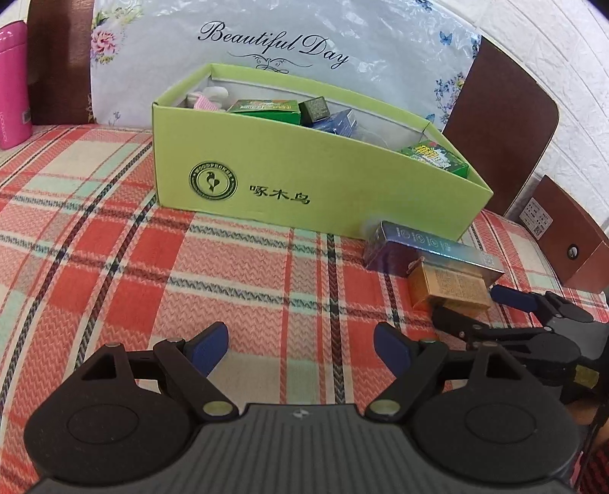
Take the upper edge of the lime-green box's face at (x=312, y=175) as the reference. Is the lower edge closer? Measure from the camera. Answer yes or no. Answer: No.
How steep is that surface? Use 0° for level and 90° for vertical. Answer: 89°.
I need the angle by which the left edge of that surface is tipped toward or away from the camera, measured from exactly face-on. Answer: Toward by 3°.
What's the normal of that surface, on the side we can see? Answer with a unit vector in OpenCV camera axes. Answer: [0.02, 0.74, -0.67]
